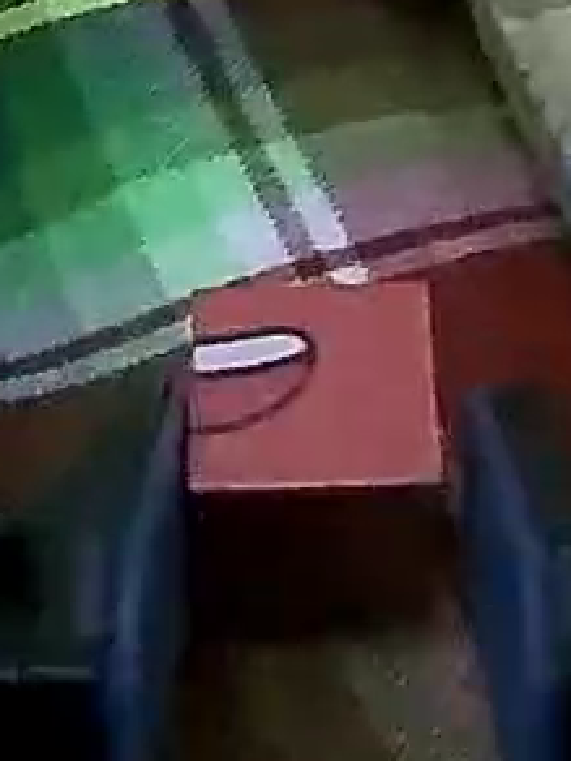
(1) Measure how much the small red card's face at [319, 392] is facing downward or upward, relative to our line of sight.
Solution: up by 32°
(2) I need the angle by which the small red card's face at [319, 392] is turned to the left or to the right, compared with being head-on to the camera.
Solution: 0°
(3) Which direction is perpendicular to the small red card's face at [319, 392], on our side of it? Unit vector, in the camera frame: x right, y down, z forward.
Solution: (-0.01, -0.54, -0.84)
